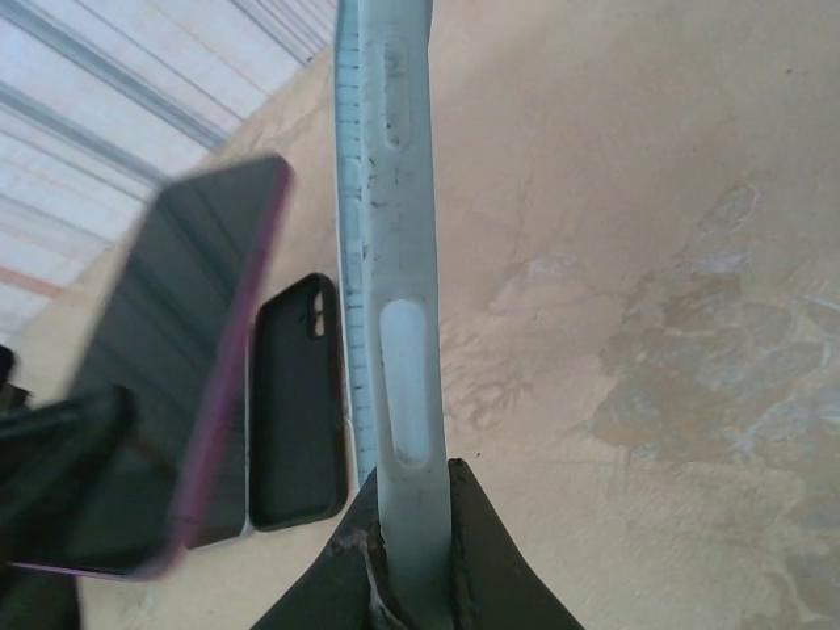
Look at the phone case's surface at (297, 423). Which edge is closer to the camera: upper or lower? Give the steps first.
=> Normal (right, down, forward): (-0.59, -0.31, -0.75)
Result: the lower edge
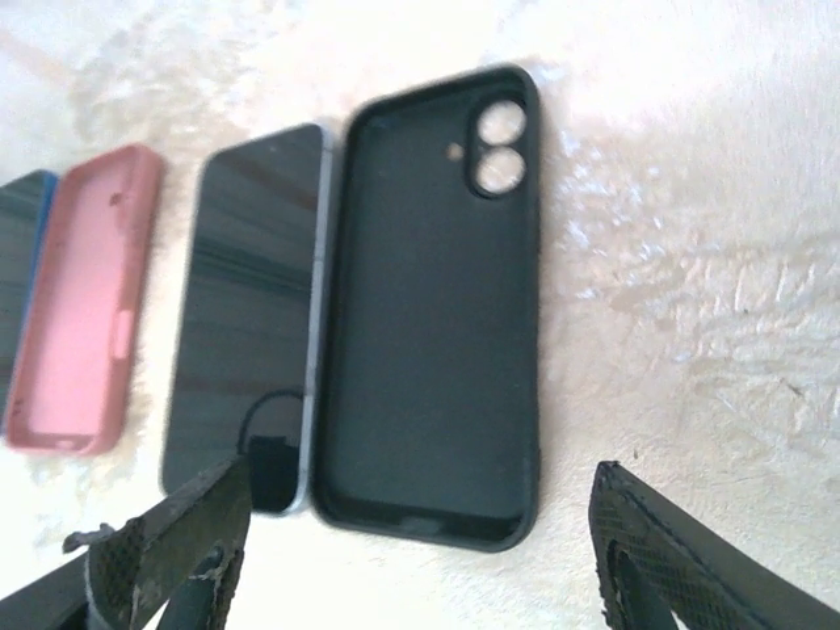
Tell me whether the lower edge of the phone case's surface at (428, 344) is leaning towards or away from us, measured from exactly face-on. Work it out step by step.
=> Normal (right, down, forward): (-0.43, -0.24, -0.87)
Result: towards us
